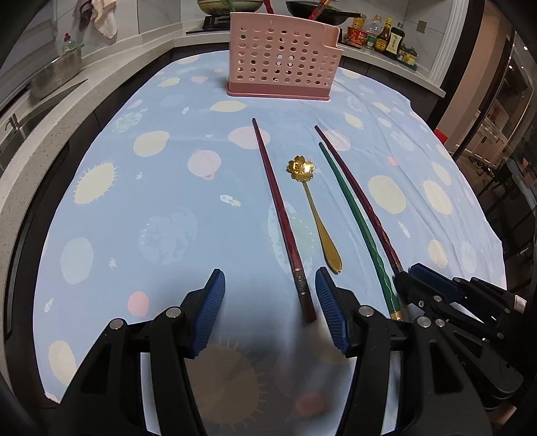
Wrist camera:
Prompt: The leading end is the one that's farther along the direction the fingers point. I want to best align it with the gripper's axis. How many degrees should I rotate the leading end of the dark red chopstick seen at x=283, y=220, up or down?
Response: turn it 43 degrees down

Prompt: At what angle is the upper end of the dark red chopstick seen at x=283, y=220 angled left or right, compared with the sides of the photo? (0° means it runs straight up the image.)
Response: 16 degrees left

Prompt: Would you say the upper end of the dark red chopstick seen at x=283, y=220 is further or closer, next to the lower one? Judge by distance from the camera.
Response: further

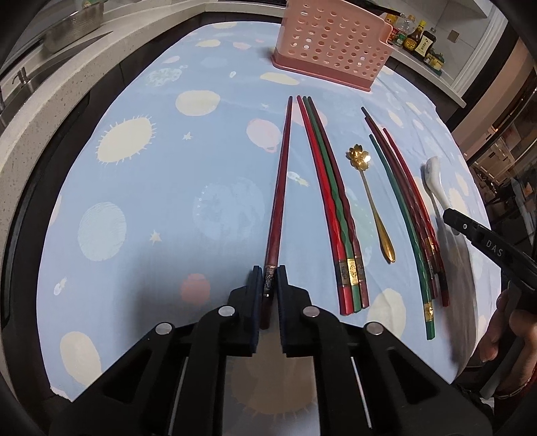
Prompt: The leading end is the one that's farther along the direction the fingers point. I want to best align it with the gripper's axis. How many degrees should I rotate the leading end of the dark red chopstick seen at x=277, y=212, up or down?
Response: turn it 47 degrees down

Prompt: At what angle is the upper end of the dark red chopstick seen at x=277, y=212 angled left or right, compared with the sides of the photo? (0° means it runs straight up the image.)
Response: 7 degrees right

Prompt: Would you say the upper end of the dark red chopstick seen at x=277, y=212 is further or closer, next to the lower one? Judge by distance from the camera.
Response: further

